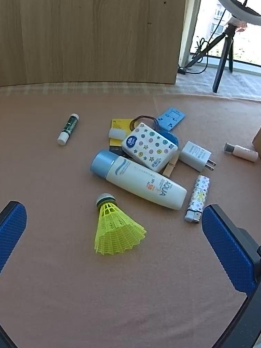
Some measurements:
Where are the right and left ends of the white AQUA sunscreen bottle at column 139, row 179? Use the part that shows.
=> column 184, row 201 and column 94, row 157
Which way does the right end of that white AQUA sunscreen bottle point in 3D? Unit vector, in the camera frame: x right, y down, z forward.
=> (0.89, 0.44, -0.12)
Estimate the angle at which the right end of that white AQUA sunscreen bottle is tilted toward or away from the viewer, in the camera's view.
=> toward by 4 degrees
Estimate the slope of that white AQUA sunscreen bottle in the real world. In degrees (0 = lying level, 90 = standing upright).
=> 3 degrees
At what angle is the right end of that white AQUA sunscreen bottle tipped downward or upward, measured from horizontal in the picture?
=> down by 26 degrees
